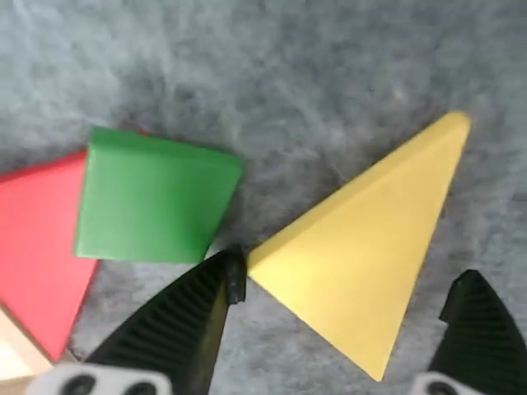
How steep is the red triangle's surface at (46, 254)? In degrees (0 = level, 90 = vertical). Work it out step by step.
Normal (right, down, forward): x=0.00, y=0.51, z=-0.86
Up: x=-0.05, y=0.51, z=-0.86
Result: 3°.
